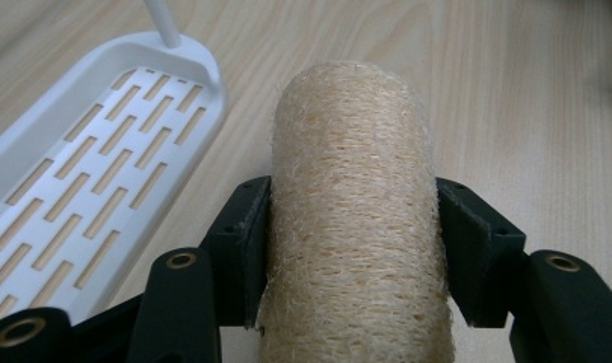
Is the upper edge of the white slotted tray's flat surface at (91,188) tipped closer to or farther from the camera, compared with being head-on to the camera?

Farther

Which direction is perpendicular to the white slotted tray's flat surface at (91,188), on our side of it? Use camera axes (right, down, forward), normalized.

(0.00, -0.46, -0.89)

